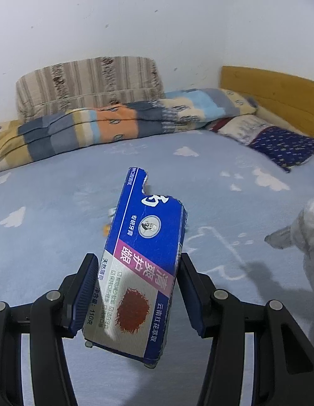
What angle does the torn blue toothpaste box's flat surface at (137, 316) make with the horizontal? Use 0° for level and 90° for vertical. 20 deg
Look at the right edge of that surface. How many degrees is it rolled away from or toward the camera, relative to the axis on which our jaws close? 7 deg toward
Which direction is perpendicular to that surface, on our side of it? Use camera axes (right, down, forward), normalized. x=-0.02, y=-0.55, z=-0.83
